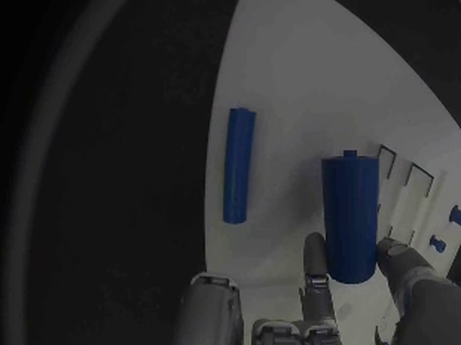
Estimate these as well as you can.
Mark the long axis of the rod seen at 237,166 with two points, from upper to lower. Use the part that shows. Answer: 242,107 and 235,224
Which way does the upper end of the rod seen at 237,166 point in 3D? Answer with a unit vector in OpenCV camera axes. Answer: [0.02, -0.99, -0.16]
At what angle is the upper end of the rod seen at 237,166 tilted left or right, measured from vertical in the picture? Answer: Right by 3°.
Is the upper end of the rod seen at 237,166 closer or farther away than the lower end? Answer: Closer.
